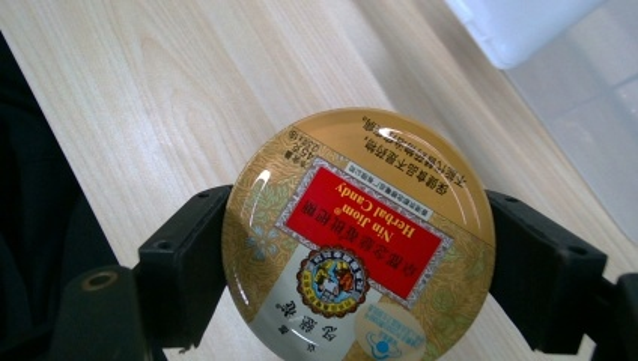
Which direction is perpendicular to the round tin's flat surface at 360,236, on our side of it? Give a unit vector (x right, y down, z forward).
x=-0.05, y=-0.05, z=-1.00
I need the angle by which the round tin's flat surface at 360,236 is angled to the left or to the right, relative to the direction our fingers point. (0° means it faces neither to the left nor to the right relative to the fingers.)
3 degrees left
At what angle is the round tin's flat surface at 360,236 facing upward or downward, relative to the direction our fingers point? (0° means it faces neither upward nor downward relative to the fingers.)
21 degrees up
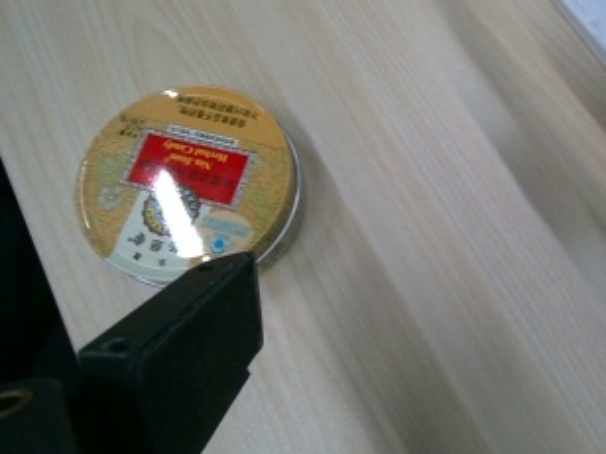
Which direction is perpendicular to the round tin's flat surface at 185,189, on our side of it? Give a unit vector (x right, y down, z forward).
x=-0.22, y=-0.29, z=-0.93
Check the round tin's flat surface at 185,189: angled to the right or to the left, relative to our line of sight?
left
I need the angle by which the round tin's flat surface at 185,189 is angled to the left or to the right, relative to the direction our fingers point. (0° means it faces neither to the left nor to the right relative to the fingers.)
1 degree right
